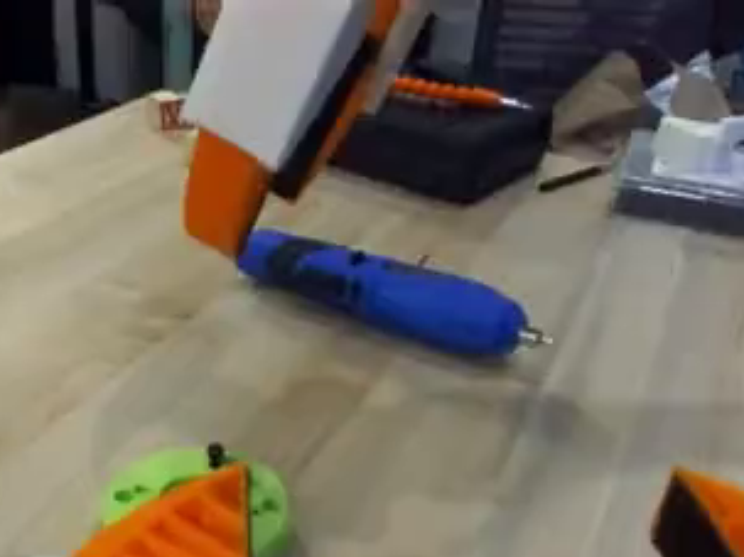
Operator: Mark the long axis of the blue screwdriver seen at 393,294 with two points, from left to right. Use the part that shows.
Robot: 243,243 and 549,347
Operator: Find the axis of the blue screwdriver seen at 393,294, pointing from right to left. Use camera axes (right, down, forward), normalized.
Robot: [-0.86, -0.30, 0.41]
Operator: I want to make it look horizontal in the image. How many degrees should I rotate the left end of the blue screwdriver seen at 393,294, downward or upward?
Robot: turn it down by 19°
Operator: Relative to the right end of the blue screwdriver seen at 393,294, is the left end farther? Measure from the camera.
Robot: yes
